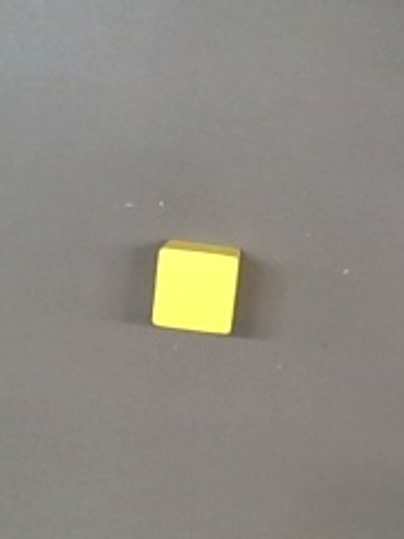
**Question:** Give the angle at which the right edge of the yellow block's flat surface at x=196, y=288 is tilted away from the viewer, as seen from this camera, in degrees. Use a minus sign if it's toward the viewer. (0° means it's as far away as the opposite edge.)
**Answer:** -5

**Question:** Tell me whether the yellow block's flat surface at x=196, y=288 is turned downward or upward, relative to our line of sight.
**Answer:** Downward

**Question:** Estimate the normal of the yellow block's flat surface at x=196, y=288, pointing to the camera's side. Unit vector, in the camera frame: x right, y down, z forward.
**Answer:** (-0.08, 0.12, -0.99)

